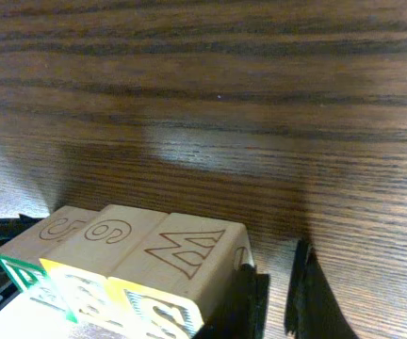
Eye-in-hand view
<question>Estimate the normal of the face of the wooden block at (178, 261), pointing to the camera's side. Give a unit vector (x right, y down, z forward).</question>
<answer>[-0.22, -0.86, -0.46]</answer>
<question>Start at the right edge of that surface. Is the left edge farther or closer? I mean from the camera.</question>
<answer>Farther.</answer>
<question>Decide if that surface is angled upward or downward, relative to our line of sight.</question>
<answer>Up.</answer>
